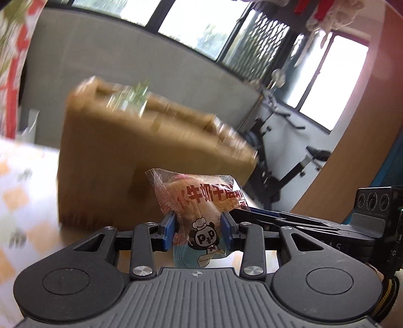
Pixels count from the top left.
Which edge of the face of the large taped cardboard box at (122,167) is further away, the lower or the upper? Lower
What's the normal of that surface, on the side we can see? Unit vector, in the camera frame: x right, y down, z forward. (0.31, 0.50, -0.81)
